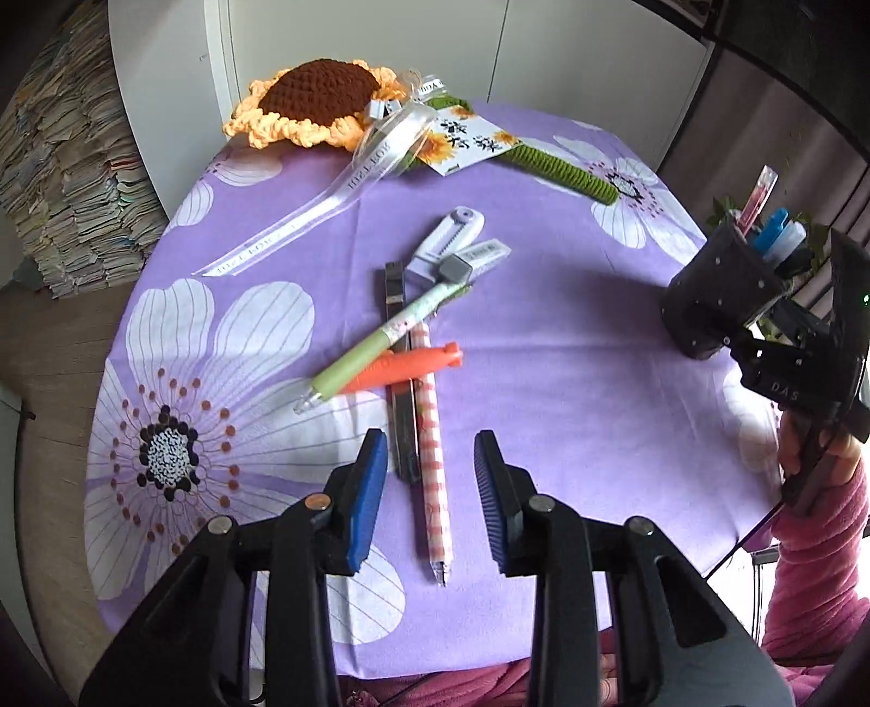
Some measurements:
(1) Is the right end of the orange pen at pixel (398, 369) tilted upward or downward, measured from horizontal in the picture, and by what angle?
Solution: 17° upward
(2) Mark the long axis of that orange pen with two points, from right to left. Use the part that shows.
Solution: (461, 350) and (336, 388)
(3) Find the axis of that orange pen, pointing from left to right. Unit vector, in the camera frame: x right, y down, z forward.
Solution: [0.96, -0.30, -0.01]
